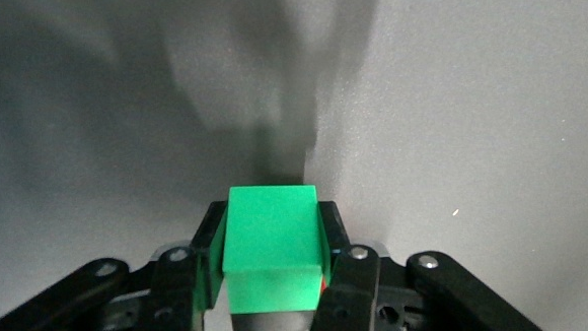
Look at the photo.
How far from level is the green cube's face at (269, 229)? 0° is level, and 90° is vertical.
86 degrees

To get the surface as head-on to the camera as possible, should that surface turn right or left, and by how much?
0 degrees

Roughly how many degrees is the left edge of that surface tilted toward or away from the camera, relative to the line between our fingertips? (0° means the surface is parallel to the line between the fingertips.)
4 degrees toward

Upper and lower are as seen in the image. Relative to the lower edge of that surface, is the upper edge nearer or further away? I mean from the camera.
Further away

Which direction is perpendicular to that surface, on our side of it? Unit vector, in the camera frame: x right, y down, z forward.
[0.04, -0.65, -0.76]

